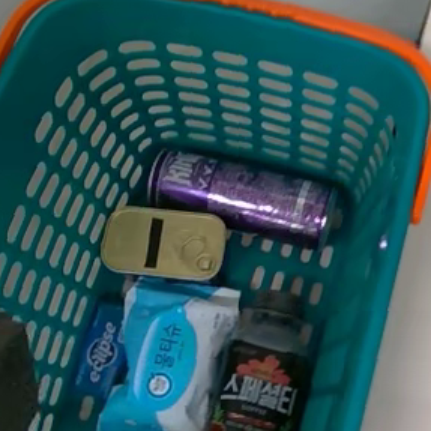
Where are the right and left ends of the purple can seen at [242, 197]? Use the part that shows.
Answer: [331, 222] and [152, 171]
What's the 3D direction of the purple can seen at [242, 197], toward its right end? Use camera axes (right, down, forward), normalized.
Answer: (0.95, 0.26, -0.19)
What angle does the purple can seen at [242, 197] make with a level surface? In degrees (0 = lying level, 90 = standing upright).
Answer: 2 degrees
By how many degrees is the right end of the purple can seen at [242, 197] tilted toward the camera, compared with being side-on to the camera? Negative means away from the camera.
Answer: 9
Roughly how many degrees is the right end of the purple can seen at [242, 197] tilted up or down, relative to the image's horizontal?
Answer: 16 degrees down
